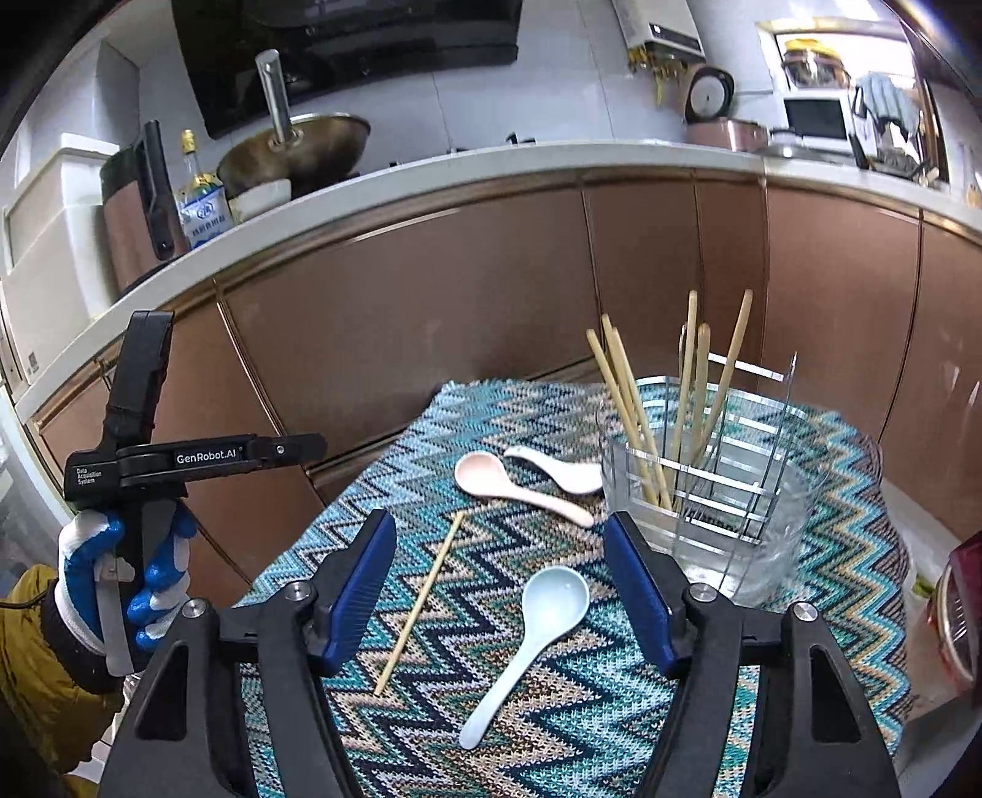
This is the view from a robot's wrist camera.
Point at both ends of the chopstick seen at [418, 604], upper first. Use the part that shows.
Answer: [462, 511] and [376, 696]
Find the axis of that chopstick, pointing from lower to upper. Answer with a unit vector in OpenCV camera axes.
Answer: [0.29, -0.54, 0.79]
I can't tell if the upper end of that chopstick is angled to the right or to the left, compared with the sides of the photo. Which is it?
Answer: To the right.
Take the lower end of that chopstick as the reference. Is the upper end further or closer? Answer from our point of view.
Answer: Further.
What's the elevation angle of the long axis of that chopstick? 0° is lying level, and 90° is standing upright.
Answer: 1°.
